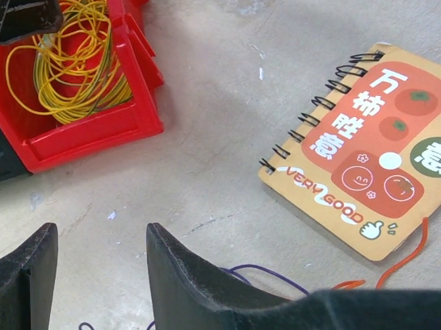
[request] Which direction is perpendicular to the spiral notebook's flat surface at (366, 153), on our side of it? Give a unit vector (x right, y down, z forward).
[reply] x=-0.21, y=-0.30, z=-0.93
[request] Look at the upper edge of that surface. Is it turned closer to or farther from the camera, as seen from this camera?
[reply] farther from the camera
